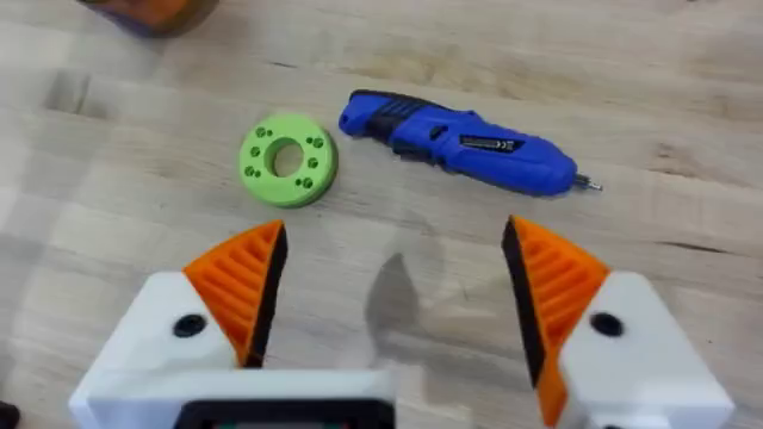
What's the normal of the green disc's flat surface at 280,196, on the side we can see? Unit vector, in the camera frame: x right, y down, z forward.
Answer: [-0.15, -0.17, -0.97]
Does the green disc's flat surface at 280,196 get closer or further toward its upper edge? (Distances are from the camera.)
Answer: further
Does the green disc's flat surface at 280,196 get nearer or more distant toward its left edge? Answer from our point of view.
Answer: more distant
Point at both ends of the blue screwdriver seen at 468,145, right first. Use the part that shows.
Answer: 601,191 and 344,103
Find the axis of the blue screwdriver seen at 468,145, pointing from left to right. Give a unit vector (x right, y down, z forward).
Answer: [0.90, 0.36, -0.23]
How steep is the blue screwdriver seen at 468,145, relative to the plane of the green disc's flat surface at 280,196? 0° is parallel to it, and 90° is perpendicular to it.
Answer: 2 degrees
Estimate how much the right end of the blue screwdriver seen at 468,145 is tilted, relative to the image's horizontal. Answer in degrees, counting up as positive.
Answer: -19
